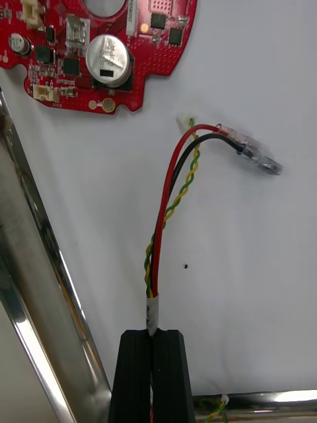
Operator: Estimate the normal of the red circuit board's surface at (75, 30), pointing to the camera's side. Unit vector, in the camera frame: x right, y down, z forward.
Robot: (0.05, 0.34, -0.94)
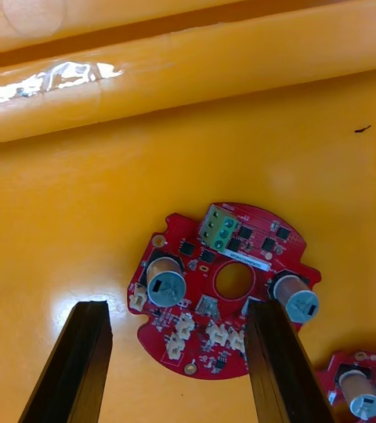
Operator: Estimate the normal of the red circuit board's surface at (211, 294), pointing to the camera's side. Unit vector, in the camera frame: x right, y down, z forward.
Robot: (0.16, 0.26, -0.95)
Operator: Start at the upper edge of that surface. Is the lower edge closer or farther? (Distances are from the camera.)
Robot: farther
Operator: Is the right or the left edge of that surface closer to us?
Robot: the left edge
